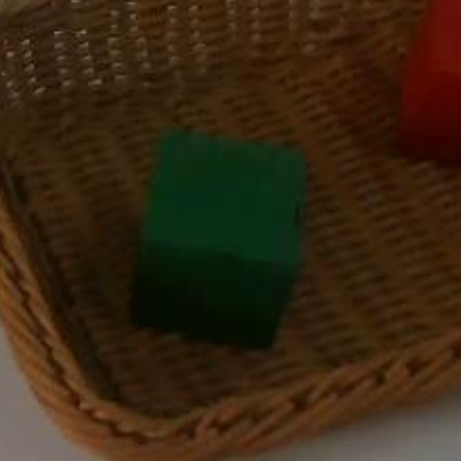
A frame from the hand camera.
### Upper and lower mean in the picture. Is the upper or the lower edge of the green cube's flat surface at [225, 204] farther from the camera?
The upper edge.

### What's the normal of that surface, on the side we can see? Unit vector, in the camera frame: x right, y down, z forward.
(0.15, -0.61, -0.78)

